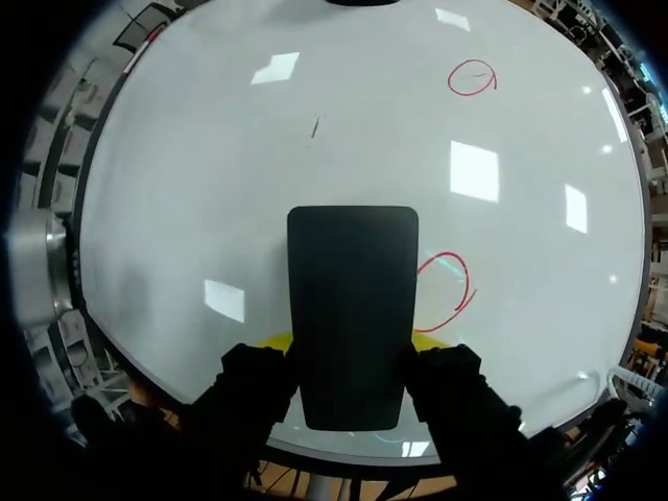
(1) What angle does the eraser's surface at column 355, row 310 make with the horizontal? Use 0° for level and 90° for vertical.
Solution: 6 degrees
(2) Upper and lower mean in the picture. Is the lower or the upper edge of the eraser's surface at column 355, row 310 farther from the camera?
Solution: lower
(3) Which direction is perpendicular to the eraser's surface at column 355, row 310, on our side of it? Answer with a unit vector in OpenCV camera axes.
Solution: x=-0.07, y=0.09, z=-0.99
